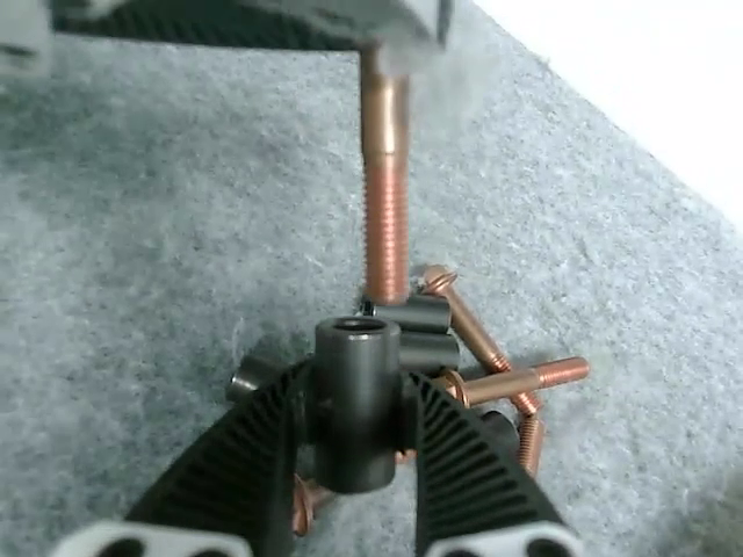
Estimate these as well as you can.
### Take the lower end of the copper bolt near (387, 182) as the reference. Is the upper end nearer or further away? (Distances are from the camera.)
nearer

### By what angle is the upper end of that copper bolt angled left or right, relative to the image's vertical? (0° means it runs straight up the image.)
0 degrees

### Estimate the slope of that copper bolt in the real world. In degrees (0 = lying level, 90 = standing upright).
52 degrees

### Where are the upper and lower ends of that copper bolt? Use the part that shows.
(387, 47) and (387, 304)

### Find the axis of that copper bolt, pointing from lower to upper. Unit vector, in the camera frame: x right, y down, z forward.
[-0.01, -0.93, -0.36]

